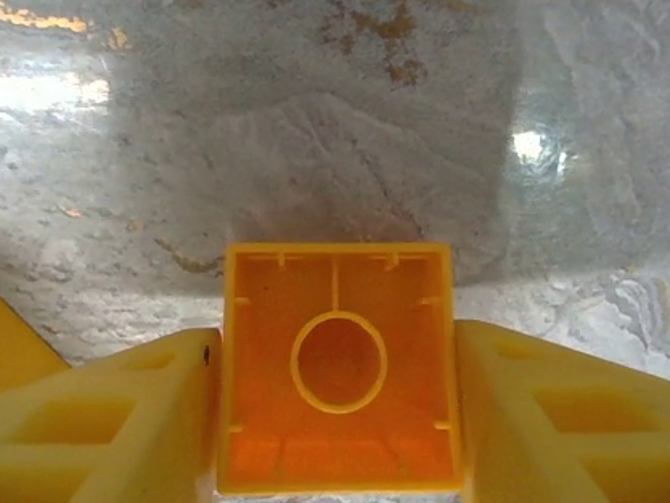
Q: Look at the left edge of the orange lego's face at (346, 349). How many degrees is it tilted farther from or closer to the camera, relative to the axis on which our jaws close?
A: 1° closer to the camera
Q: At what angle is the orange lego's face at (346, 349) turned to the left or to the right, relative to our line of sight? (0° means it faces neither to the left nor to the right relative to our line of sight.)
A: 2° to the right
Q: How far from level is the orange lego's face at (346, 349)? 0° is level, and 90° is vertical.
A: 40°
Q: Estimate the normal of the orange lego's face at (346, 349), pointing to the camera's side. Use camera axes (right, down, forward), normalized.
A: x=0.02, y=0.03, z=-1.00
